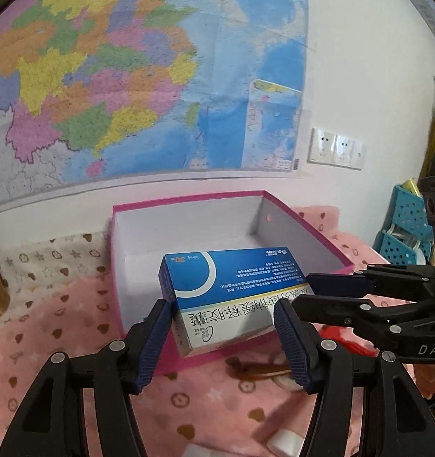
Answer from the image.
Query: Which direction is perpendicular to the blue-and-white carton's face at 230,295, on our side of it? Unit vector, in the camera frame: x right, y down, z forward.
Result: x=0.30, y=-0.61, z=-0.73
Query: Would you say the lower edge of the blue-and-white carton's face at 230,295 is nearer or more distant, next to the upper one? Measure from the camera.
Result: Nearer
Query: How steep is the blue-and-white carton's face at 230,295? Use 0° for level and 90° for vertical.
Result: 24 deg
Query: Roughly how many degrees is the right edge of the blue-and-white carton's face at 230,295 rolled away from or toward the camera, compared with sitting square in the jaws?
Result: 18 deg away
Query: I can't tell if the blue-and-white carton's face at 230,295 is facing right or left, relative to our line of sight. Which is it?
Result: Right
